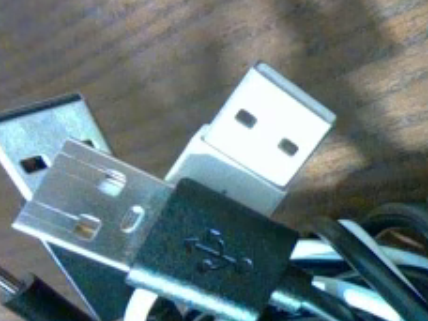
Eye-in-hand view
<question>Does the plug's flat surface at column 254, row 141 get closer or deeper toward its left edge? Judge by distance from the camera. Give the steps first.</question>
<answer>Normal (right, down, forward): (-0.27, 0.15, -0.95)
Result: deeper</answer>
